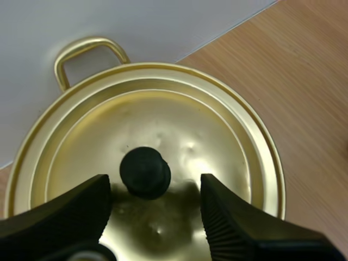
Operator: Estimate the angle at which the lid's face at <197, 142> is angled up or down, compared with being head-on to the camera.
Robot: Up by 18 degrees
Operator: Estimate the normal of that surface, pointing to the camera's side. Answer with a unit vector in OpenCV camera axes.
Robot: (0.01, -0.35, -0.94)
